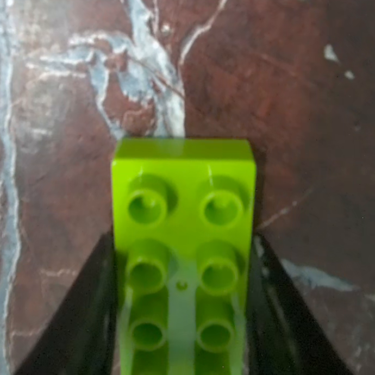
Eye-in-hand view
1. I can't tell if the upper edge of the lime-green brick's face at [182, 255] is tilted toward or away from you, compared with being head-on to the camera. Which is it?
Toward me.
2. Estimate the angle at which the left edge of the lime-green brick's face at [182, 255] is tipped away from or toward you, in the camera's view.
0 degrees.
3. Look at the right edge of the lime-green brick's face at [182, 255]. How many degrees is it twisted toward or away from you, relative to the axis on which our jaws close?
0 degrees.
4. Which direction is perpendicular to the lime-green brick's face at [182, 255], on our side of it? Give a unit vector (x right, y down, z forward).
[0.01, 0.51, -0.86]
